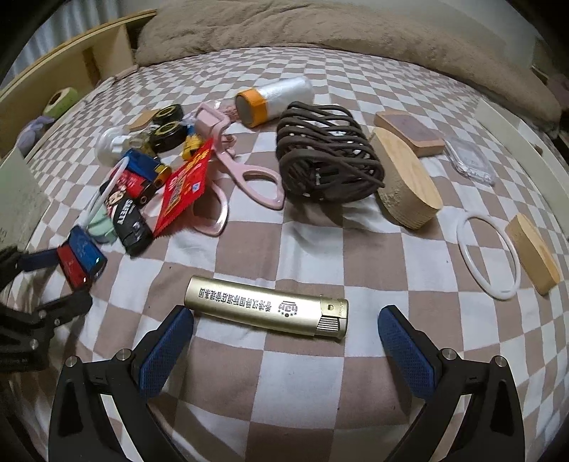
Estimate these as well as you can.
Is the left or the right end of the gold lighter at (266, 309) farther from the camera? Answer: Left
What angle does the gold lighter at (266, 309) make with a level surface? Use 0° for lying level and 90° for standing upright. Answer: 1 deg
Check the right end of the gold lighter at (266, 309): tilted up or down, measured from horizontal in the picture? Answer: Down
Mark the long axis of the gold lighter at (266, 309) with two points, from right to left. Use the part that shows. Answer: (347, 322) and (186, 289)
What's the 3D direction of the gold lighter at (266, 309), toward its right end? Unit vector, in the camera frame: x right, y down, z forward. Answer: x=0.98, y=0.13, z=-0.16
